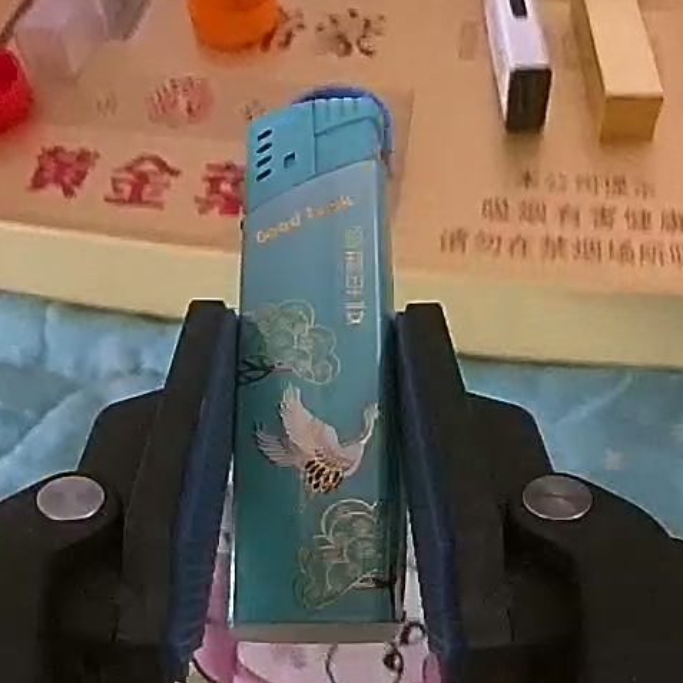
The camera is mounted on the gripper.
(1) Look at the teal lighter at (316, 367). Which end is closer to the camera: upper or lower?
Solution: The lower end.
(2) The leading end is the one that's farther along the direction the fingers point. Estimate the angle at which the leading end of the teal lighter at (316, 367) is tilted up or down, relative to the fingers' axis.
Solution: Up by 39°.
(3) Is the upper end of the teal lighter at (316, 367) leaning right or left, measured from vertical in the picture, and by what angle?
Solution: 0°.
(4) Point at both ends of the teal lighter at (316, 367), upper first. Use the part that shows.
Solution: (315, 87) and (318, 645)
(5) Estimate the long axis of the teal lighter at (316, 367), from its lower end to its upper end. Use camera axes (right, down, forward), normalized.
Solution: (-0.02, -0.94, 0.34)
